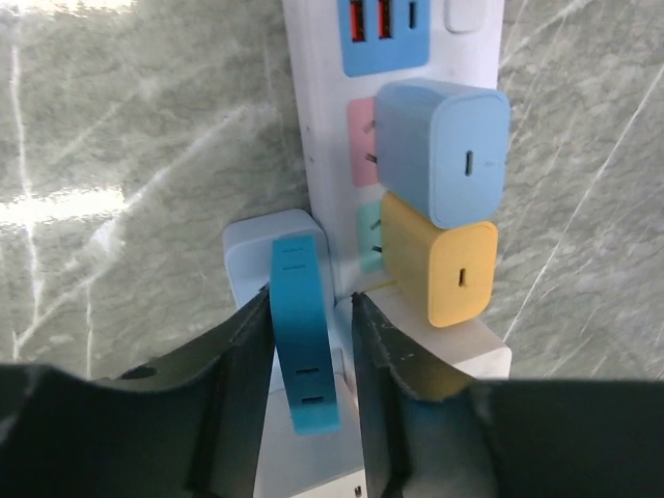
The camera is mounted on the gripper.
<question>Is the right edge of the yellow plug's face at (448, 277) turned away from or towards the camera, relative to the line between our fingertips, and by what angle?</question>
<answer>Away from the camera by 18°.</answer>
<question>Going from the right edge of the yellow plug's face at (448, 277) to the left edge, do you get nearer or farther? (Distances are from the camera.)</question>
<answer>Nearer.</answer>
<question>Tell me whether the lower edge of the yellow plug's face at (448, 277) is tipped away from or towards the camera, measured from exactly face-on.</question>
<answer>Away from the camera.</answer>
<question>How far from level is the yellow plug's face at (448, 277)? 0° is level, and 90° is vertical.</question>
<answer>0°.</answer>
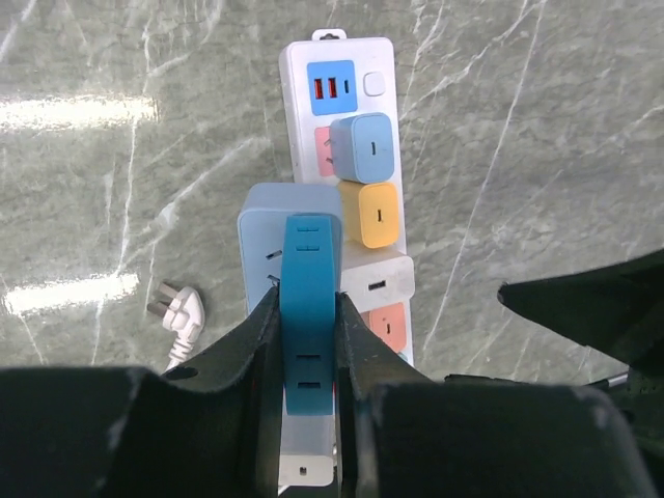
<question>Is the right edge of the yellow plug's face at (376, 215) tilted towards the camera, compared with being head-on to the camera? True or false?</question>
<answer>False.</answer>
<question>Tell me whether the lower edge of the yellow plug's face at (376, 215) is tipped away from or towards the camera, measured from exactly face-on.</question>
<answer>Away from the camera.</answer>
